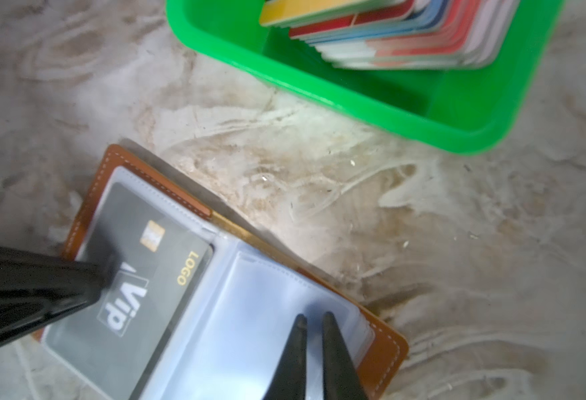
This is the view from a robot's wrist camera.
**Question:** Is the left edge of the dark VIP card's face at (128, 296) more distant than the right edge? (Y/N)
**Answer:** Y

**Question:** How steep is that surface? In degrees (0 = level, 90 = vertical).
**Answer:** 2 degrees

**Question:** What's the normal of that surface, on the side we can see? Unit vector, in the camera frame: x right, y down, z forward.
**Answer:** [-0.22, 0.05, -0.97]

